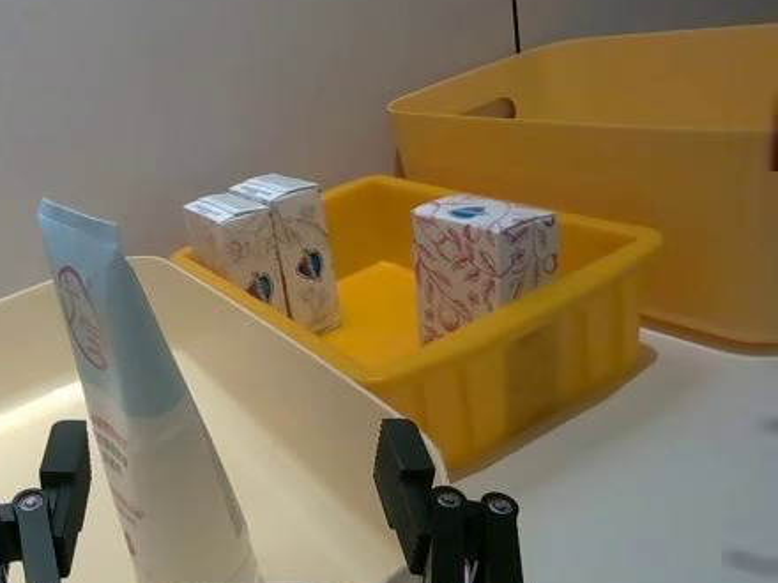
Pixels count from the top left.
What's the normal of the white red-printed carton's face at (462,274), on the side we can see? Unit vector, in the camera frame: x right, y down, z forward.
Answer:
[-0.78, 0.34, -0.53]
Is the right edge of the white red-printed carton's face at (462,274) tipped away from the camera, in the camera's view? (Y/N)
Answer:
N
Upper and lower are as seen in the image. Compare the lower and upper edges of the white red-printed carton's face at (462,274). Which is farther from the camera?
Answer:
Lower
